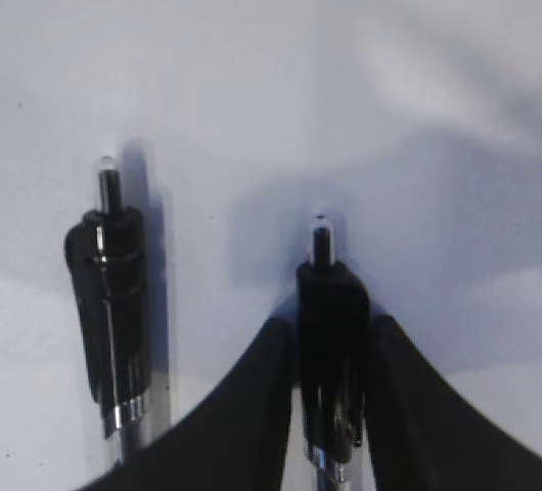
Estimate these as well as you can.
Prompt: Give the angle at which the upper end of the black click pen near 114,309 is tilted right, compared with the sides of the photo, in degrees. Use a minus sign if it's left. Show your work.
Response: Ends: upper 99,166; lower 129,461
Result: -6

